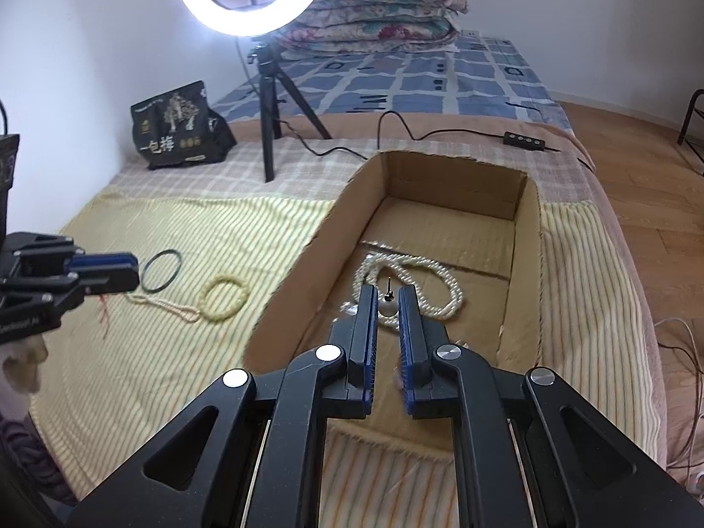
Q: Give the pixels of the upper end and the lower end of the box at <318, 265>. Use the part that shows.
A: <384, 157> and <257, 375>
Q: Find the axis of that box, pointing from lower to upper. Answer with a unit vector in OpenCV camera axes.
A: (0.40, -0.78, 0.48)
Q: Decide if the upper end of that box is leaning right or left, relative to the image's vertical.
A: right
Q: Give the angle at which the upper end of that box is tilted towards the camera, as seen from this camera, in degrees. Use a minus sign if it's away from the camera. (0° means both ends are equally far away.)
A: -31
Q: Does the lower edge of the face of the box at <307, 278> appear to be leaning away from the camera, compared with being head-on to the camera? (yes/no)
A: yes
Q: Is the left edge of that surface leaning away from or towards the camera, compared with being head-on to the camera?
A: towards
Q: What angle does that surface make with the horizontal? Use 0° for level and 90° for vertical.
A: 83°
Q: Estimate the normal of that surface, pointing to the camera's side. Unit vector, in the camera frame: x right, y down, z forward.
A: (0.87, 0.15, -0.47)
